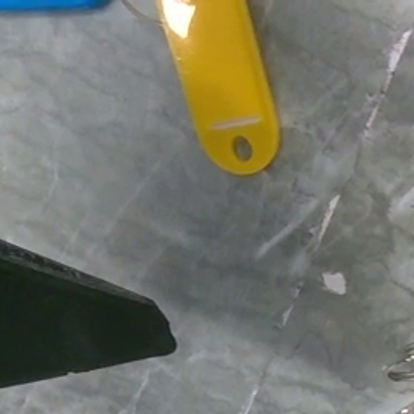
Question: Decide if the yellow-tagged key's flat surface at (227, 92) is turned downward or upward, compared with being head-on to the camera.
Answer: Downward

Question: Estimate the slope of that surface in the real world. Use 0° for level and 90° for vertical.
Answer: 8°

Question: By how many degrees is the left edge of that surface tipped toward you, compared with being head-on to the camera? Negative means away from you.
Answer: -32

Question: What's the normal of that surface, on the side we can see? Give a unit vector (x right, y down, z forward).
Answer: (-0.55, 0.27, -0.79)

